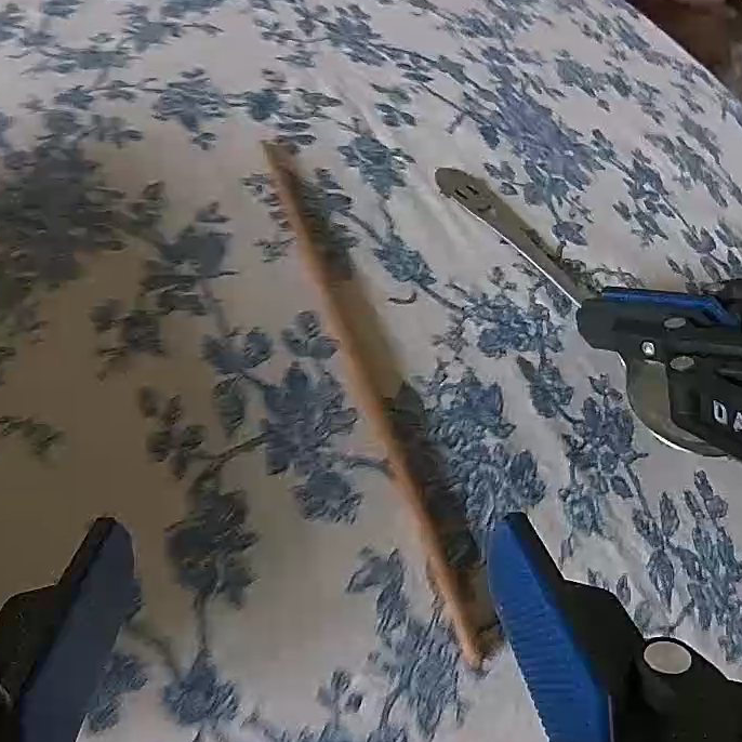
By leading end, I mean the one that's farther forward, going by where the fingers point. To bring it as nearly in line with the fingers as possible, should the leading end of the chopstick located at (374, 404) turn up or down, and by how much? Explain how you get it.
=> Ends: upper (265, 143); lower (478, 667)
Axis, lower to upper (right, down, forward): (-0.34, -0.82, 0.45)
Fingers: (-0.09, -0.28, 0.95)
Result: turn it 43 deg down
